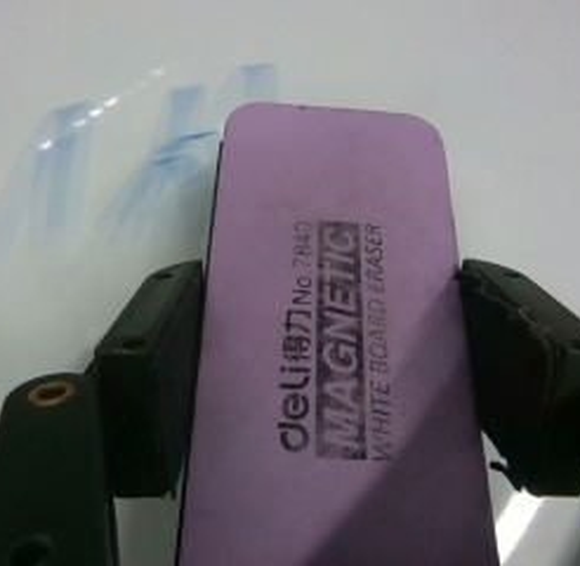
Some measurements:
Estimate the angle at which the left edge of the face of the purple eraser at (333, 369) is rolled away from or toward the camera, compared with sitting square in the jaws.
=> 4° toward
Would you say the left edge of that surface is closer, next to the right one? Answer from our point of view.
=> yep
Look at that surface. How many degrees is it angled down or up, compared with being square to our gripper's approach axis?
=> 42° up
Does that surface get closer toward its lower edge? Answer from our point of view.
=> yep
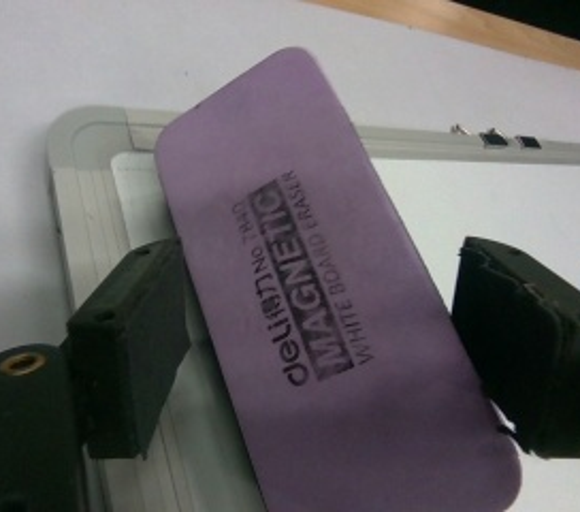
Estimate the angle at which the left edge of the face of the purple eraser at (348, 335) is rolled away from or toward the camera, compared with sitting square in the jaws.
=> 20° away
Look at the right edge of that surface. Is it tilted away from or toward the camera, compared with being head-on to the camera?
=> toward
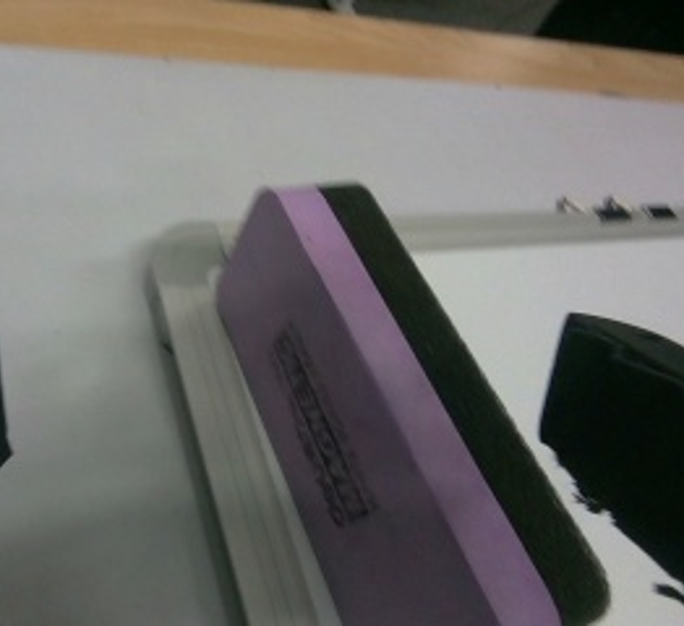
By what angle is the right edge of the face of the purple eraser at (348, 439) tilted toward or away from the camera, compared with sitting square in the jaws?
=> 63° toward
